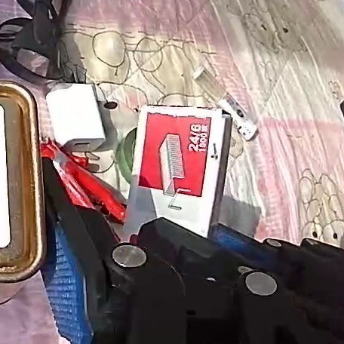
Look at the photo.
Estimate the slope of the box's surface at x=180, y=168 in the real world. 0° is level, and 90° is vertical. 67°
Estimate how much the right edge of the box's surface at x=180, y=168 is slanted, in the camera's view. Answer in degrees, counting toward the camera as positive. 20
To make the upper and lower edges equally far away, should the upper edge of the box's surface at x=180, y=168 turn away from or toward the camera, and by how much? turn it away from the camera by 4°
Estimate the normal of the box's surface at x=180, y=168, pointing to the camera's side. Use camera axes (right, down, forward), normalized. (-0.36, 0.06, -0.93)
